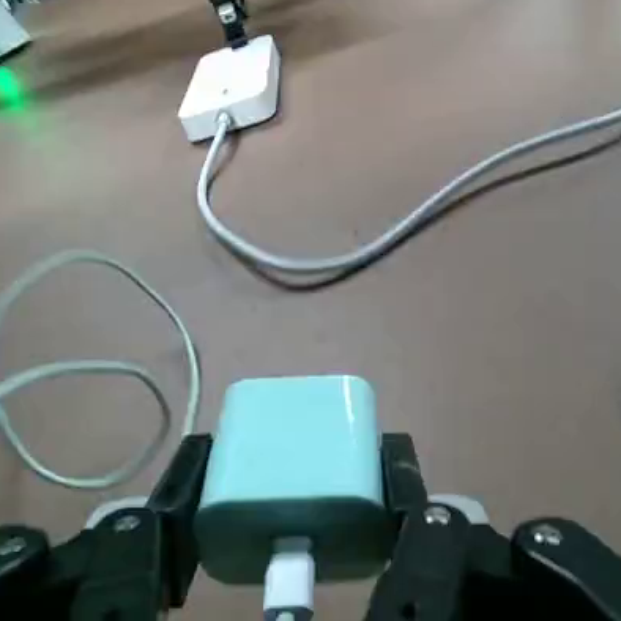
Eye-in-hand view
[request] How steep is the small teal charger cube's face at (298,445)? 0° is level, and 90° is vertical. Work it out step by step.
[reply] Normal (right, down, forward): (-0.06, -0.86, -0.51)
Up: (-0.31, -0.70, -0.64)
Result: 19°
